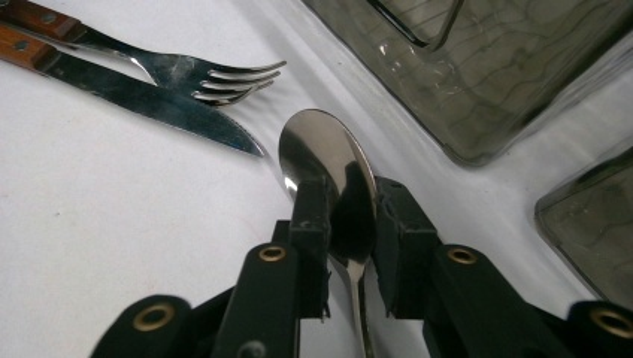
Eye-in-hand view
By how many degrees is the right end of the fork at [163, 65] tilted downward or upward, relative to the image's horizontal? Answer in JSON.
{"direction": "down", "degrees": 19}
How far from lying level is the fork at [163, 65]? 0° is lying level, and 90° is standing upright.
3 degrees
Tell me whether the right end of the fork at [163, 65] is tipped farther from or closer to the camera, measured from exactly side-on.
Closer
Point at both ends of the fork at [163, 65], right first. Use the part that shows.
[274, 102] and [0, 9]
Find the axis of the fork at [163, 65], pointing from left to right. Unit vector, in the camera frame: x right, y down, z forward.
(0.93, 0.34, -0.11)
